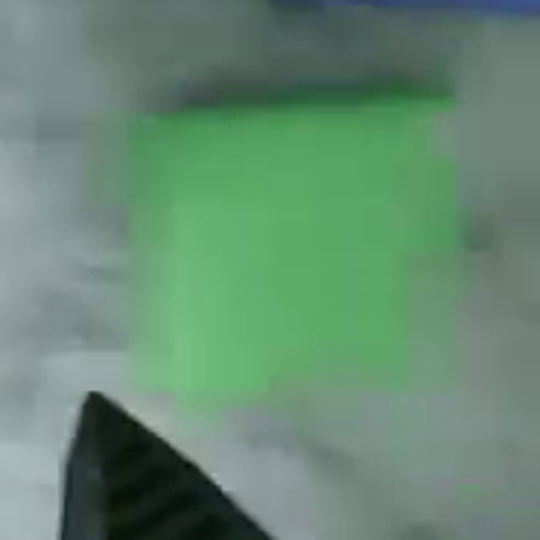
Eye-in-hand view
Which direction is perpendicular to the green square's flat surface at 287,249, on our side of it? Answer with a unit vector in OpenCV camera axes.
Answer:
(0.34, 0.31, -0.89)
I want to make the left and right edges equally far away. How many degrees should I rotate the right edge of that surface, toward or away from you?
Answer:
turn it 22 degrees toward me
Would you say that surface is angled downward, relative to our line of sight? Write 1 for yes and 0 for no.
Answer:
1
